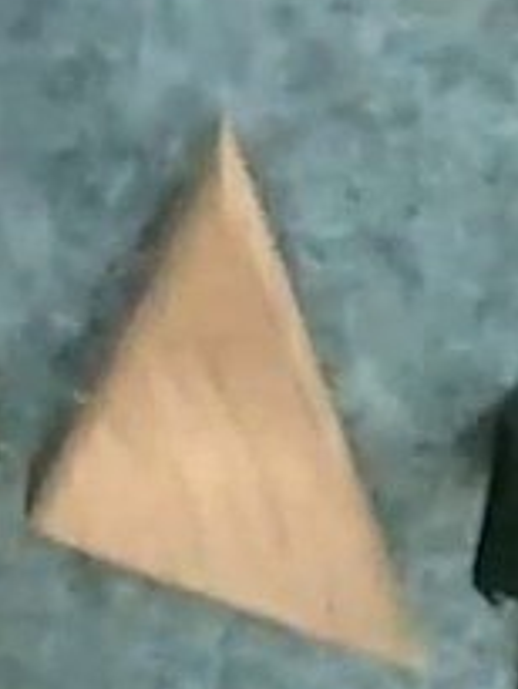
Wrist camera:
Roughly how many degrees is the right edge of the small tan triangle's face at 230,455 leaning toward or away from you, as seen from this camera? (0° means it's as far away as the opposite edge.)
away from me by 5 deg
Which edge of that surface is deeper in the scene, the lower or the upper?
the lower edge
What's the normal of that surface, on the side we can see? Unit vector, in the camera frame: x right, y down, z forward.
(0.09, 0.52, -0.85)
